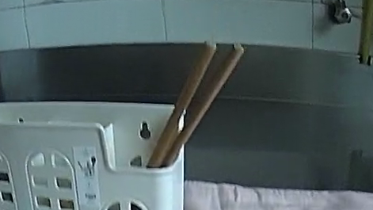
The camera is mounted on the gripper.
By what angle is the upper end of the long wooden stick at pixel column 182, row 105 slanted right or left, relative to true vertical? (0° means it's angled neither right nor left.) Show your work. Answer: Ends: upper column 212, row 42; lower column 151, row 168
Axis, lower to upper (right, down, forward): x=0.32, y=-0.64, z=-0.70
Up: x=-0.01, y=-0.96, z=-0.26
Result: right by 22°
